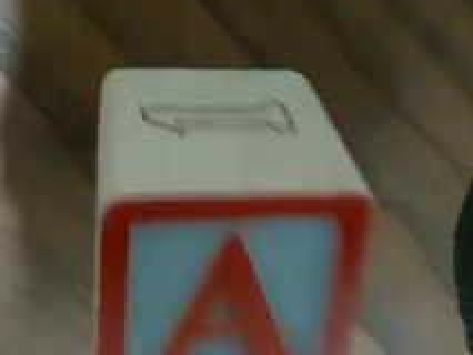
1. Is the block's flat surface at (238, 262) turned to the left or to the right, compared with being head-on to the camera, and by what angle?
12° to the right
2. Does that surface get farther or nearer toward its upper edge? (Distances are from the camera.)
Nearer
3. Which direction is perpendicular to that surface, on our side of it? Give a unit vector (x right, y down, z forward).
x=0.17, y=0.50, z=-0.85
